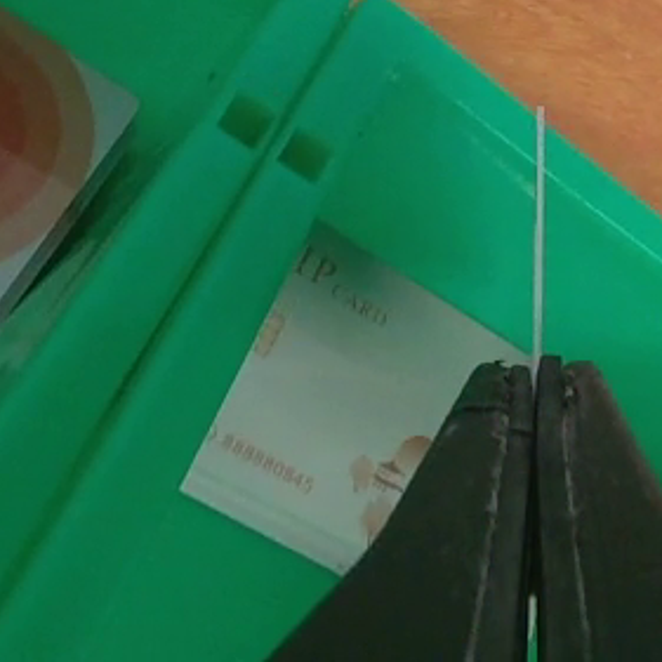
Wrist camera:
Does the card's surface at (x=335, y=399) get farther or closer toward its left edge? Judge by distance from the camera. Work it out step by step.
Normal (right, down, forward): (0.44, -0.16, -0.88)
Result: closer
